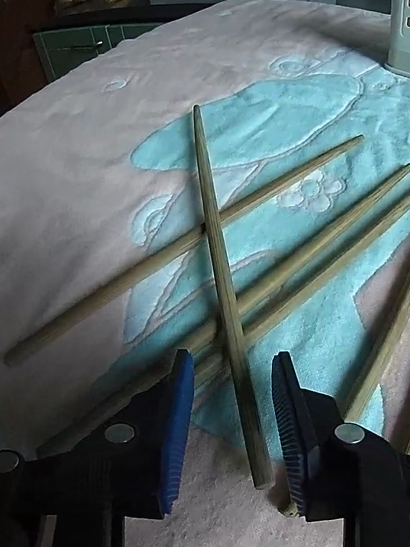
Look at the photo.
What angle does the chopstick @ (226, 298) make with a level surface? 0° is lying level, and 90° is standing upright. 0°.
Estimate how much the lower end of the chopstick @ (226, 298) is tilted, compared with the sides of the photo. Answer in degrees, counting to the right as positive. 10
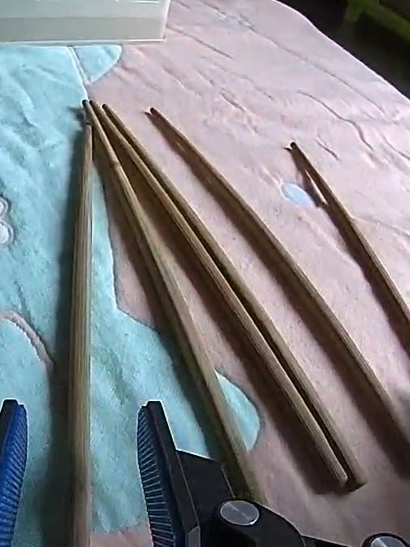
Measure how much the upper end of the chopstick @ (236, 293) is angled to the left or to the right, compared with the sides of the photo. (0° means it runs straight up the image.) Left by 33°.
